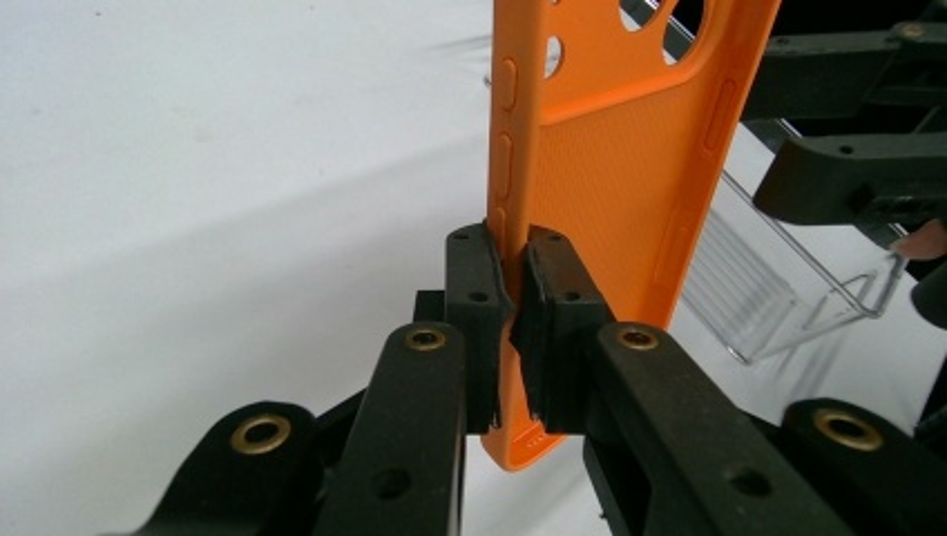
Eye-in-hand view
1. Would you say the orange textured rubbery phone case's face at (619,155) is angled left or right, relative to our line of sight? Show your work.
Normal (right, down, forward): x=0.47, y=0.55, z=-0.69
Result: Right.
